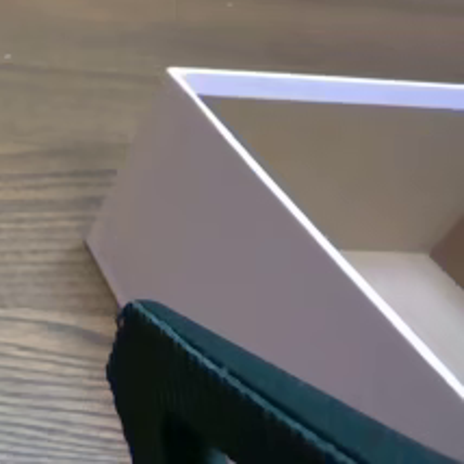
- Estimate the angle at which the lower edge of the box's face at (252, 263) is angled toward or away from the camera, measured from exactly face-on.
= 0 degrees
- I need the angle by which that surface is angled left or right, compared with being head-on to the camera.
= 53 degrees left
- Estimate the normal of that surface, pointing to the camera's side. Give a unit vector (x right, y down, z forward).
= (-0.81, -0.01, -0.59)
